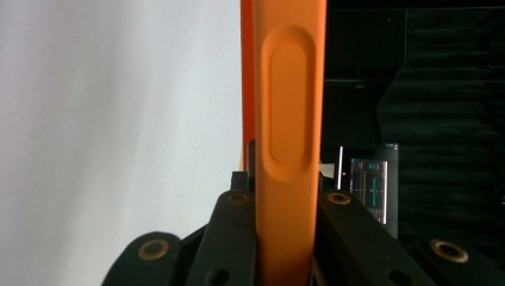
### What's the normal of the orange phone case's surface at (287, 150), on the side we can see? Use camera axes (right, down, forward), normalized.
[0.01, 0.26, -0.96]

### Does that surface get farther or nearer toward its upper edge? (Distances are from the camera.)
nearer

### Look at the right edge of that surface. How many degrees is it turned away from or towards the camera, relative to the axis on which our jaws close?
0°

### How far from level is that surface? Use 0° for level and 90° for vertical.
73°

